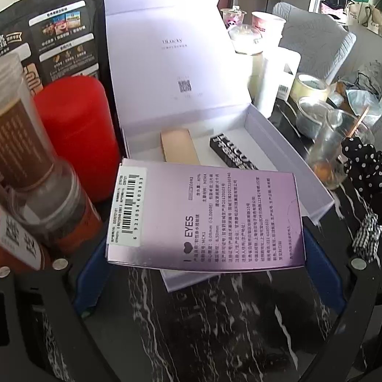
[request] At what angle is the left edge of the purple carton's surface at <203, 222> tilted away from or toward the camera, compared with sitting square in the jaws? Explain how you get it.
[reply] Normal (right, down, forward): x=0.08, y=-0.37, z=-0.92
Line between the fingertips: x=1.00, y=0.01, z=-0.06
Result: 8 degrees toward the camera
